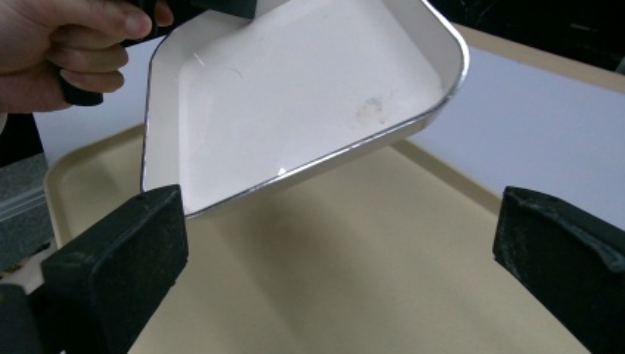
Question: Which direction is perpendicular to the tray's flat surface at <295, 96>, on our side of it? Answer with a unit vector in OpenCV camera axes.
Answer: (-0.36, -0.49, -0.79)

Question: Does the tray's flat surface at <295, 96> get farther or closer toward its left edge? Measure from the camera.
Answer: farther

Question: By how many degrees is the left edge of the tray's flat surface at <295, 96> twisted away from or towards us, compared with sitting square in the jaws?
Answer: away by 22 degrees

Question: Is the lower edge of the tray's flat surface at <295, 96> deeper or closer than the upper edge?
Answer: closer

